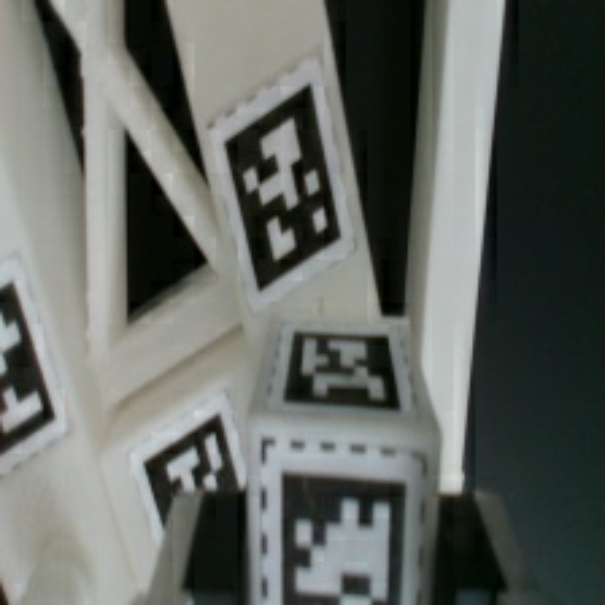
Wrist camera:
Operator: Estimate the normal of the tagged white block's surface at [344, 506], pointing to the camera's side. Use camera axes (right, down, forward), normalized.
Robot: (-0.05, 0.25, -0.97)
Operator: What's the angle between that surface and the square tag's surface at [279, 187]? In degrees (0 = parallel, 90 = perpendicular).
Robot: 3 deg
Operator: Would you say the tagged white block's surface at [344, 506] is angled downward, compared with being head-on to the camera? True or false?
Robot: true
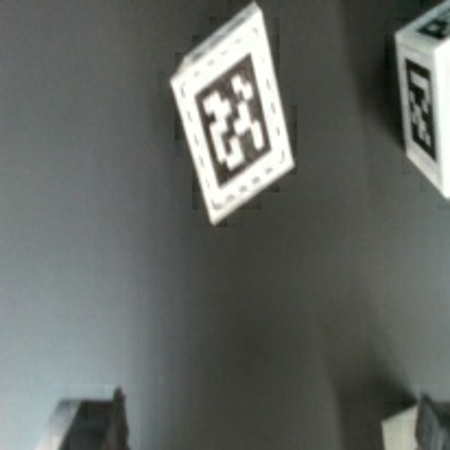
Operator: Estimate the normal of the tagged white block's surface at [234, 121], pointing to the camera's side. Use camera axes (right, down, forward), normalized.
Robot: (-0.03, 0.35, -0.94)
